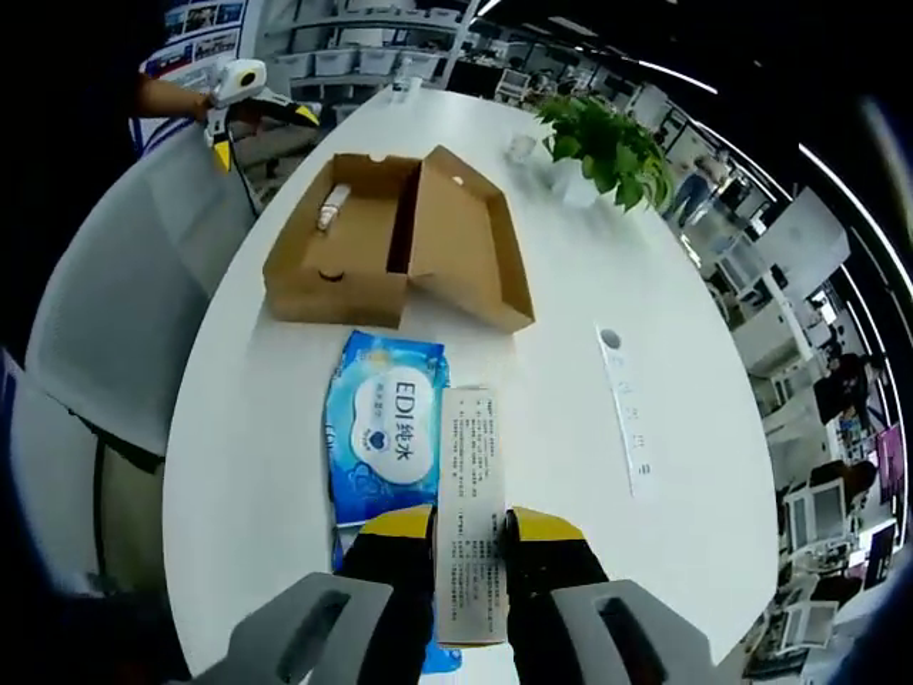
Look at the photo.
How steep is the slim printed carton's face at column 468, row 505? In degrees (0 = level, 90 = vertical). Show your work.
Normal (right, down, forward): [0.05, -0.68, -0.73]
Up: [0.24, -0.53, -0.82]
Result: 15°

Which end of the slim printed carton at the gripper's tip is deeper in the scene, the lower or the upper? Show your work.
Ends: upper column 468, row 387; lower column 470, row 648
Axis, lower to upper (right, down, forward): [0.02, -0.74, 0.68]
Result: upper

